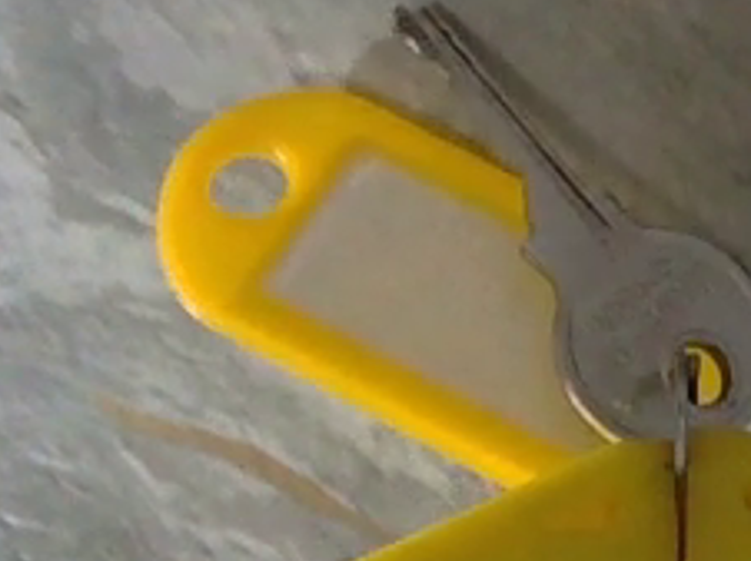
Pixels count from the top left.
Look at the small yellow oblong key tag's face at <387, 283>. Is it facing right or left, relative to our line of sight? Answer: Left
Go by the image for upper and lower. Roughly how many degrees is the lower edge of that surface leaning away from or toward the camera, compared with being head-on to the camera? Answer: 4 deg away
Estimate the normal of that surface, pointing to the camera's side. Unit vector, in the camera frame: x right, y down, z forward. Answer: [-0.22, 0.06, -0.97]
